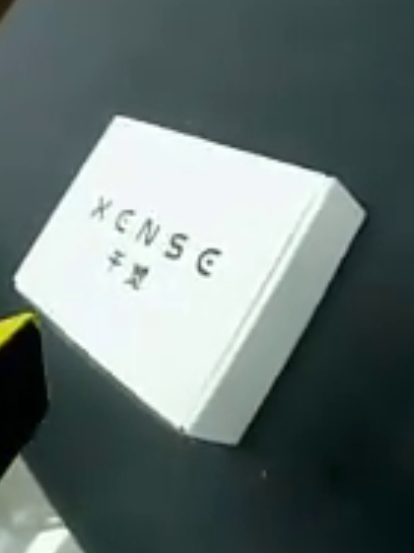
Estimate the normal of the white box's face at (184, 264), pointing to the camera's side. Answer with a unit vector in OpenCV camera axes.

x=-0.59, y=-0.37, z=-0.72

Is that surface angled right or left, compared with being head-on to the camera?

left

